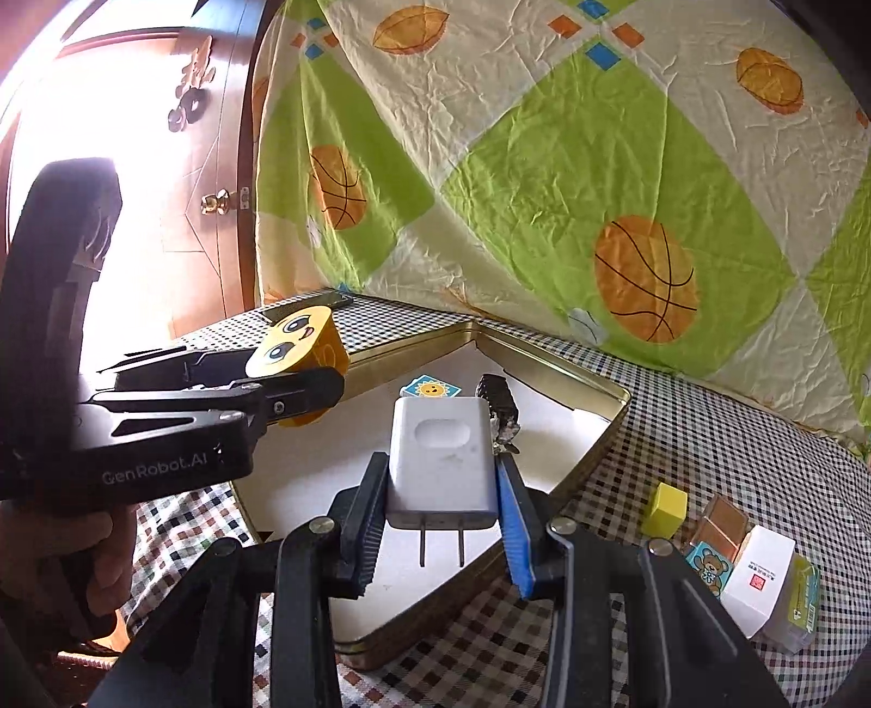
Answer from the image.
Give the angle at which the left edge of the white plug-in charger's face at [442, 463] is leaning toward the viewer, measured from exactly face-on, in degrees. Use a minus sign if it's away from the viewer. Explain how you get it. Normal (right, down, forward): x=0.01, y=-0.72, z=-0.70
Result: 2
